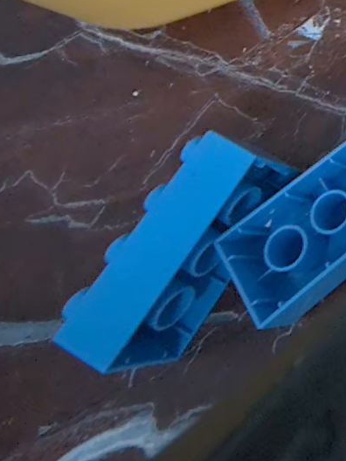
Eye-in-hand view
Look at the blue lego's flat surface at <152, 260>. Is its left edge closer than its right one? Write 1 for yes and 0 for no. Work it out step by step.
Normal (right, down, forward): x=-0.55, y=-0.13, z=-0.83
Result: 0
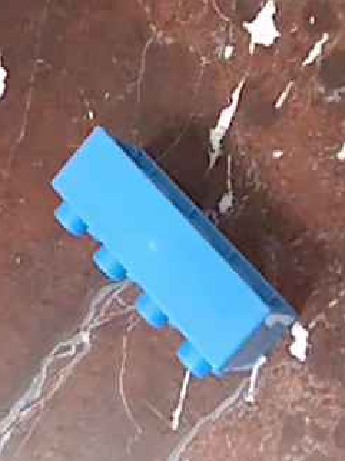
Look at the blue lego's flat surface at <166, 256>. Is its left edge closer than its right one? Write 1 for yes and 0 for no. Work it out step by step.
Normal (right, down, forward): x=-0.33, y=-0.10, z=-0.94
Result: 0
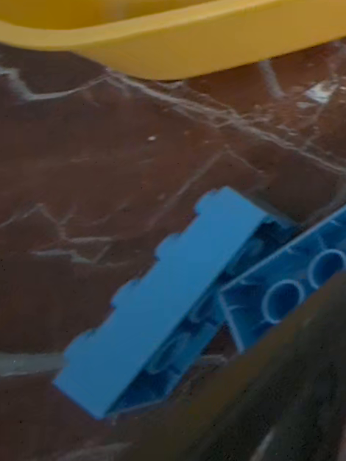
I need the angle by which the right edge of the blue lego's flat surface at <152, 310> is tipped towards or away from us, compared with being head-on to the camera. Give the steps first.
Normal (right, down, forward): x=-0.49, y=-0.17, z=-0.86
Result: 30 deg towards
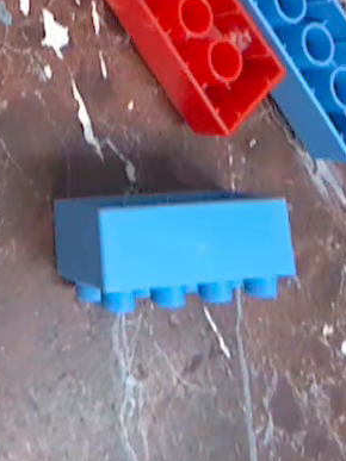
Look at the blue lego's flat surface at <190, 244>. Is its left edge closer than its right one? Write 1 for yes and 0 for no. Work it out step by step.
Normal (right, down, forward): x=0.53, y=0.07, z=-0.85
Result: 1
